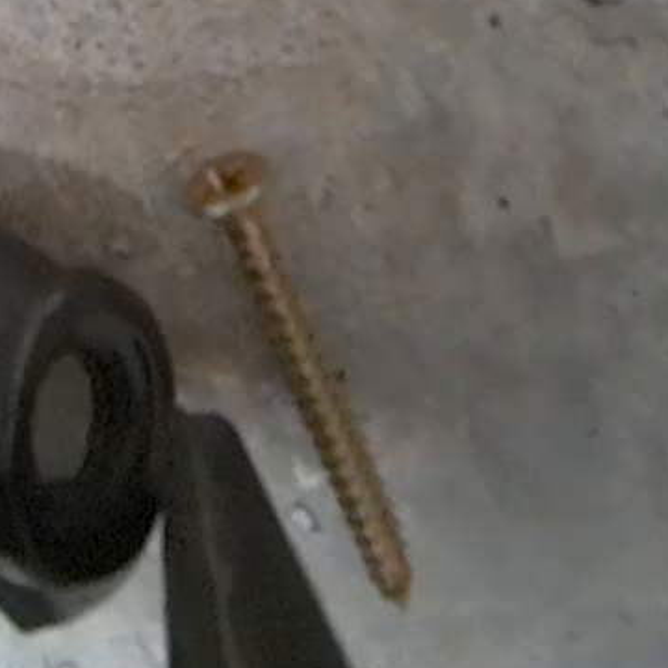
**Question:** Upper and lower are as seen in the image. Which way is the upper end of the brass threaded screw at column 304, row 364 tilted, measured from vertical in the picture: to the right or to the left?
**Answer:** Left.

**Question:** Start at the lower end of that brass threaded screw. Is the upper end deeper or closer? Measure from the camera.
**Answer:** Closer.

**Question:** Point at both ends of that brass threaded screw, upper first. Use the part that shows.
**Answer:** column 214, row 158 and column 407, row 601

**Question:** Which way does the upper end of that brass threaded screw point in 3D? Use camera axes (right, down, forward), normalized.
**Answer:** x=-0.35, y=-0.76, z=-0.54

